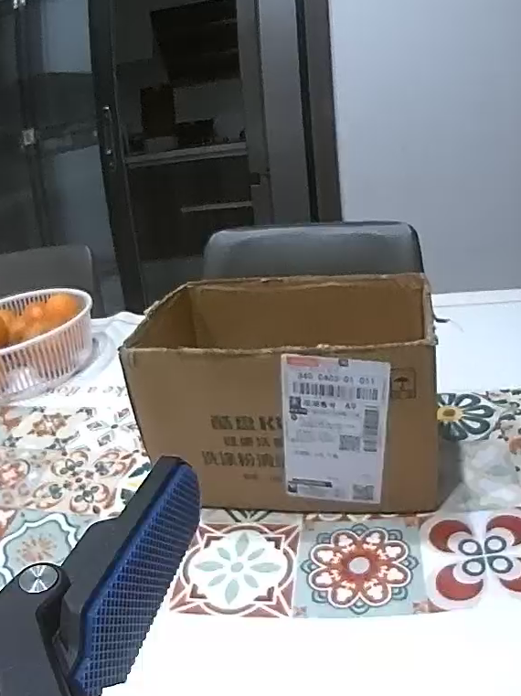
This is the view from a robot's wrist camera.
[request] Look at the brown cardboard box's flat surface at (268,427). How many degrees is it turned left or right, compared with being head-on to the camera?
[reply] left by 15°
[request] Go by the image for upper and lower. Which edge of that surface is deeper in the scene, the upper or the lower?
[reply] lower
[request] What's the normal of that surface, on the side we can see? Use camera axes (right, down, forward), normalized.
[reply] x=-0.24, y=0.45, z=-0.86
